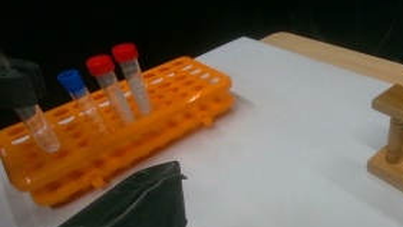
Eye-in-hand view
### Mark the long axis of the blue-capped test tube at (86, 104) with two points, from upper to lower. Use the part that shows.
(65, 71) and (106, 134)

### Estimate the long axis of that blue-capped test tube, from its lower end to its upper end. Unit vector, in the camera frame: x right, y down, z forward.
[-0.15, -0.69, -0.71]

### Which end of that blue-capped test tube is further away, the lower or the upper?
the lower end

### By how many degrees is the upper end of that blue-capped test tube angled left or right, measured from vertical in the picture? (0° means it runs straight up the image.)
33 deg left

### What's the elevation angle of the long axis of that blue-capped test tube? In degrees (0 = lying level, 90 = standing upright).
74 deg

